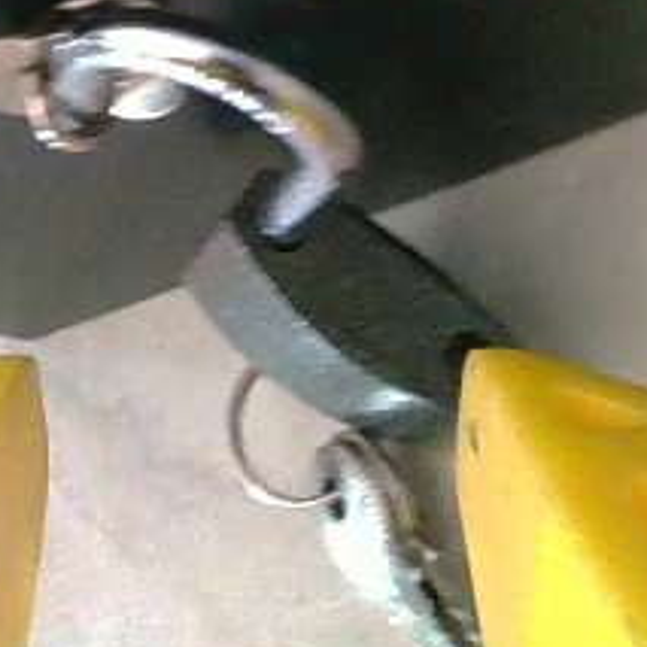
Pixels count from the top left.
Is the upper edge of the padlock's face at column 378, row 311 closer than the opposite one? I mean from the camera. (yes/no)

no

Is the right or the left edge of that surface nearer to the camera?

the left edge

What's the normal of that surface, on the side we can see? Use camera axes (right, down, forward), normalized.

x=0.51, y=-0.16, z=-0.85

